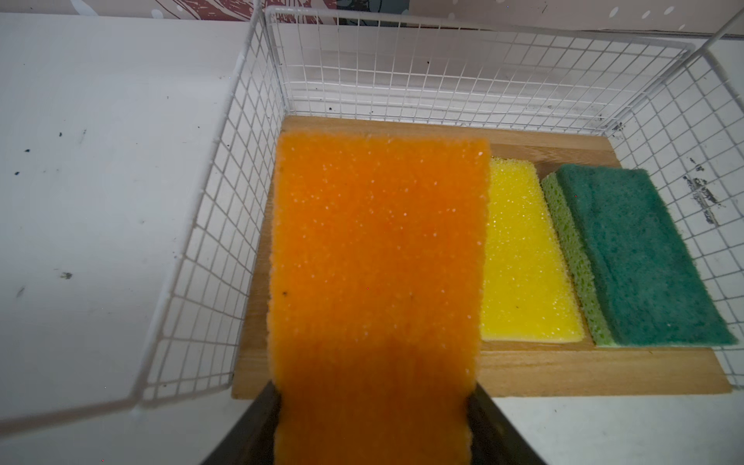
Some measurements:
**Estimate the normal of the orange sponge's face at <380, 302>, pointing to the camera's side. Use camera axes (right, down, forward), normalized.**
(0.03, -0.03, -1.00)

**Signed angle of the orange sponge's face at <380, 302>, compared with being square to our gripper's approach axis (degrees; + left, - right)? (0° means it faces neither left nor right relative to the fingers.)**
-1

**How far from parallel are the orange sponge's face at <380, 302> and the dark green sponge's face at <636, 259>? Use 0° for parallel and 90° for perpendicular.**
24°

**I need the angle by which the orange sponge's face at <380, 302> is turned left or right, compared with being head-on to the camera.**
4° right

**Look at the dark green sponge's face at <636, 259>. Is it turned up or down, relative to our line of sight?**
up

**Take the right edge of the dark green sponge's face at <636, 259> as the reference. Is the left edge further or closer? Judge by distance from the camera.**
closer

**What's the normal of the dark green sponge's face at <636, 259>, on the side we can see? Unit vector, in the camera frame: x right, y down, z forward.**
(0.07, -0.43, -0.90)

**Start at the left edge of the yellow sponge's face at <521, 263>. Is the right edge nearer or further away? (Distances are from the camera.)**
further away

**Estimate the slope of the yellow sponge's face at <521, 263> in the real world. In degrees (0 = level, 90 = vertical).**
1°

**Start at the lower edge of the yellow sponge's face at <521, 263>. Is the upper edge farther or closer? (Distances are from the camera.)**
farther

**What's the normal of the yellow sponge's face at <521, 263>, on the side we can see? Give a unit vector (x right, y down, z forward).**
(0.08, -0.42, -0.90)

